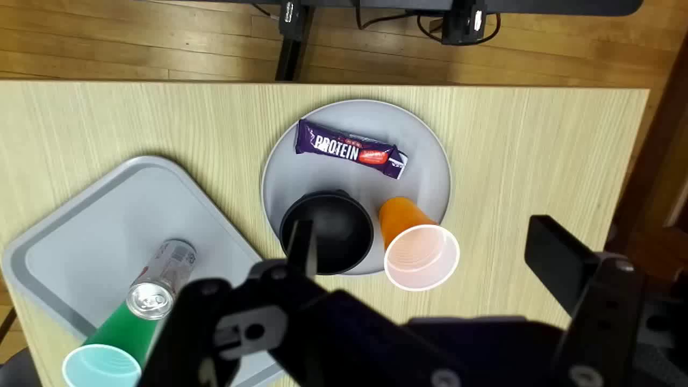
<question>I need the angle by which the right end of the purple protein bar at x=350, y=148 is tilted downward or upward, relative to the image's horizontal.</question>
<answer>16 degrees downward</answer>
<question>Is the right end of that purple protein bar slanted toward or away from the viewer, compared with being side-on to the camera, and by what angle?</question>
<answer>1 degree away from the viewer</answer>
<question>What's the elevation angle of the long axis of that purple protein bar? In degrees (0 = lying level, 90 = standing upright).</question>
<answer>7 degrees</answer>
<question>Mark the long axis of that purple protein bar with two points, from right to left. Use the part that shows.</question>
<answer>x=406, y=164 and x=295, y=133</answer>
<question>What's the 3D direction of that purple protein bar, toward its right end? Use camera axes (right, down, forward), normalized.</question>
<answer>(0.96, 0.27, 0.03)</answer>
